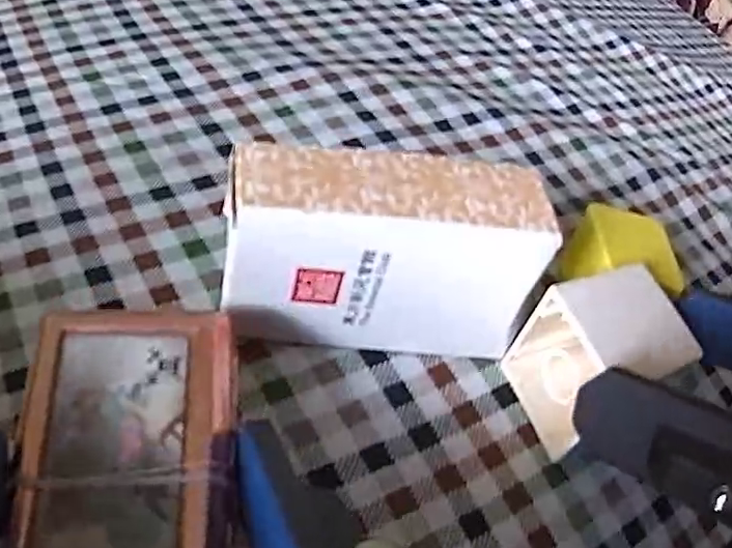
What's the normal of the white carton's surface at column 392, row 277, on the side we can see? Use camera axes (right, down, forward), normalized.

(0.13, 0.67, -0.73)

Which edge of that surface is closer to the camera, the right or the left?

the left edge

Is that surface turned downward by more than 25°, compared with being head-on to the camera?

yes

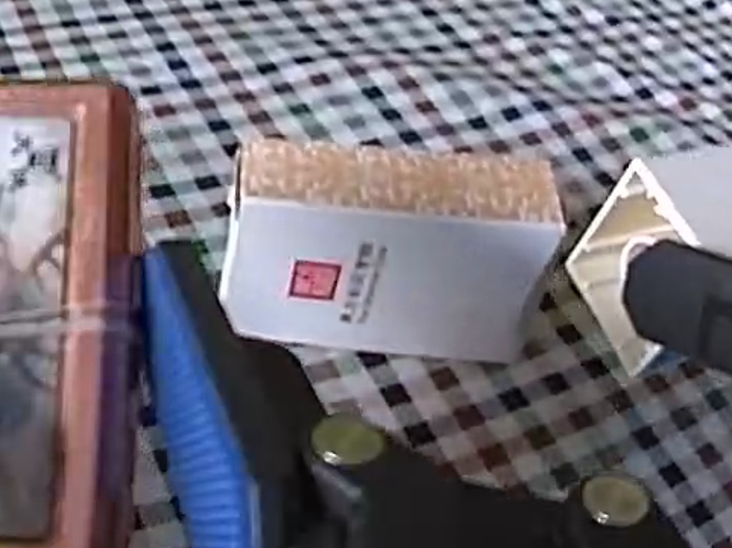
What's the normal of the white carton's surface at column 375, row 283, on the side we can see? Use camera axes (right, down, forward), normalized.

(0.06, 0.62, -0.79)

